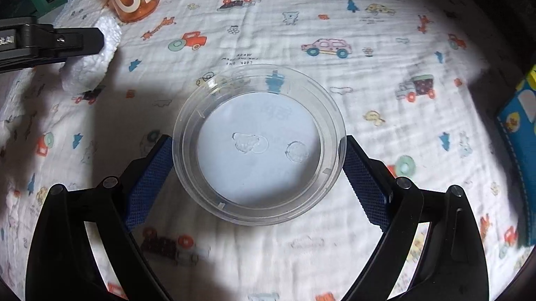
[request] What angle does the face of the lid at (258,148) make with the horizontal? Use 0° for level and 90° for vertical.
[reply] 10 degrees
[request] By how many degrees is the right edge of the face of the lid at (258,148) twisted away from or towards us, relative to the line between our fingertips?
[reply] Towards by 2 degrees
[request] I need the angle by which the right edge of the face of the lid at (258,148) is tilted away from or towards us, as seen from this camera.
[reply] Towards by 2 degrees
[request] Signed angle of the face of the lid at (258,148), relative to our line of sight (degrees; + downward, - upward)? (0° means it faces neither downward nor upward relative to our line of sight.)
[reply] -9
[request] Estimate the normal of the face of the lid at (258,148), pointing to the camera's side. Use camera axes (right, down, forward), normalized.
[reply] x=0.01, y=-0.15, z=-0.99
